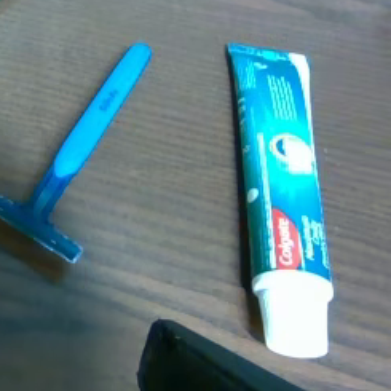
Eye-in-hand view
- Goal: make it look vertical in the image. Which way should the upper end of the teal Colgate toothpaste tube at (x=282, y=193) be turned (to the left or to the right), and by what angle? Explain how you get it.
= Ends: upper (x=264, y=37); lower (x=301, y=358)
Result: Turn it 7 degrees right.
